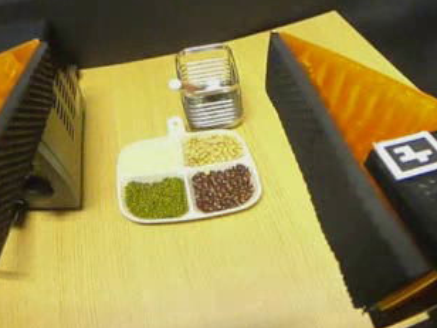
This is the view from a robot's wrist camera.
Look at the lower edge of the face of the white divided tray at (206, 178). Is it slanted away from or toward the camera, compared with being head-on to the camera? Toward
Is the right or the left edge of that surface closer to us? Right
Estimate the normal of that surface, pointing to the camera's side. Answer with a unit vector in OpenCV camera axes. (-0.12, -0.49, -0.87)
